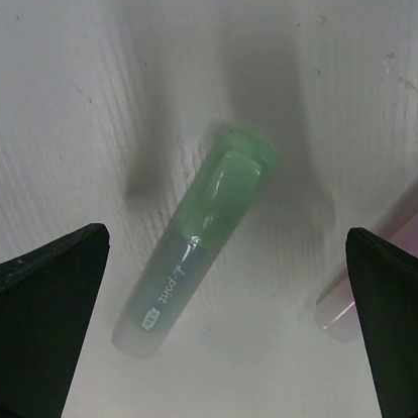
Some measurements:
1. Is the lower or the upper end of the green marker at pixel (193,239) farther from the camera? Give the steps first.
Ends: upper (255,136); lower (126,353)
Axis, lower to upper (right, down, forward): x=0.44, y=-0.75, z=-0.49
Result: The lower end
